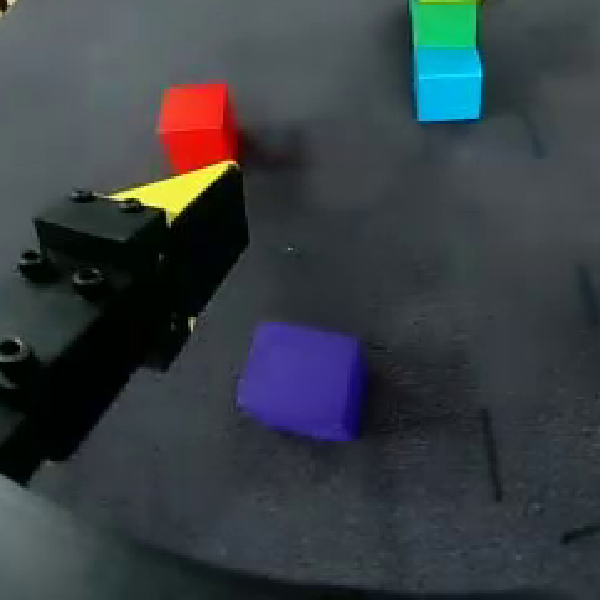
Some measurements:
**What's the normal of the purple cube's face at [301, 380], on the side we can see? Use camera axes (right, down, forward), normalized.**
[-0.16, -0.41, -0.90]

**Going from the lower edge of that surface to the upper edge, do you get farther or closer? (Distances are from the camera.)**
farther

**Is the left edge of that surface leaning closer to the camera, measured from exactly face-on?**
nope

